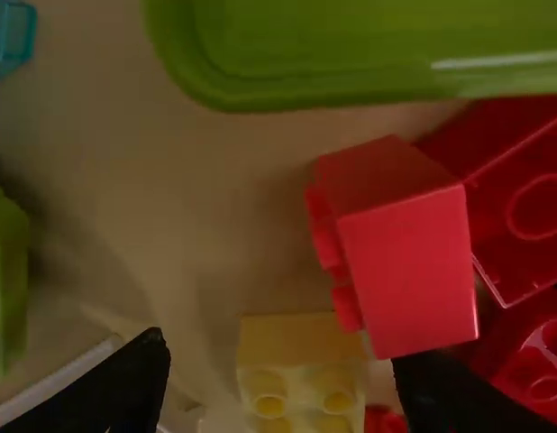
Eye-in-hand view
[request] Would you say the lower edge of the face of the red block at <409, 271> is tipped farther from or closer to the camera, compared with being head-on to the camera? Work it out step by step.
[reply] Normal (right, down, forward): x=0.04, y=0.50, z=-0.87
Result: farther from the camera
